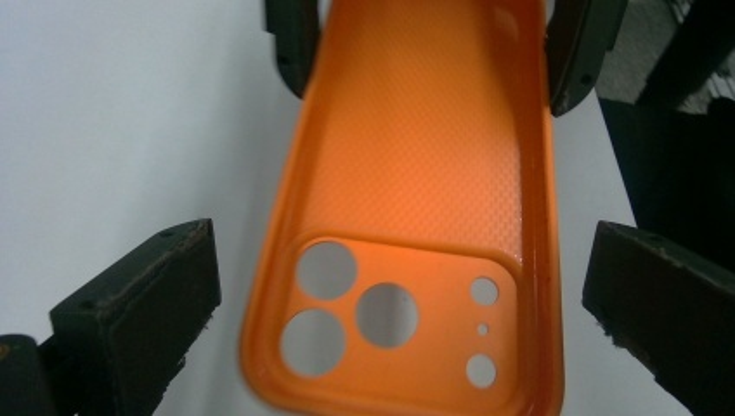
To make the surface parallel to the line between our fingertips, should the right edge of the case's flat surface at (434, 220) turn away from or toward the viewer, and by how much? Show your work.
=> Normal (right, down, forward): [-0.02, -0.41, -0.91]
Line between the fingertips: [1.00, 0.00, 0.00]
Result: Turn it 1° away from the viewer.
